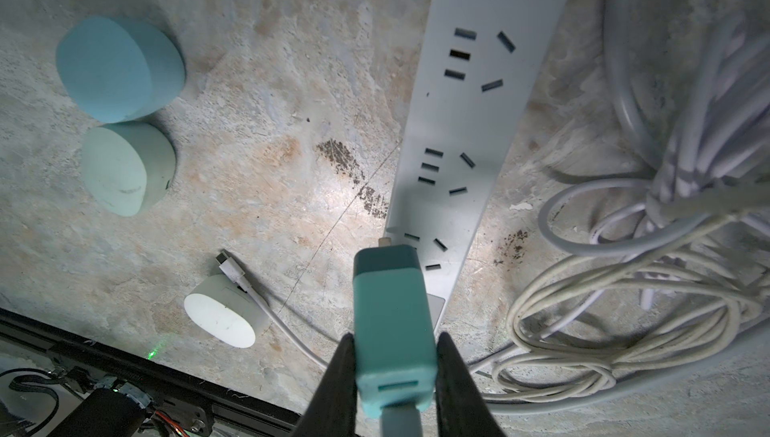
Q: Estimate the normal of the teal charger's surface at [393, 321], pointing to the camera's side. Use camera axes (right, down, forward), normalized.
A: (-0.03, -0.61, -0.79)
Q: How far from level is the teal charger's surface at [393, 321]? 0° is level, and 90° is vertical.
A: 70°.
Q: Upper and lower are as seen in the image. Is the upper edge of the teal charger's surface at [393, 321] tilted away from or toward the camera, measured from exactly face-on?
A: Away from the camera.
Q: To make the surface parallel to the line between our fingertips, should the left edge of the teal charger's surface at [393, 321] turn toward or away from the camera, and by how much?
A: Turn it 1° toward the camera.
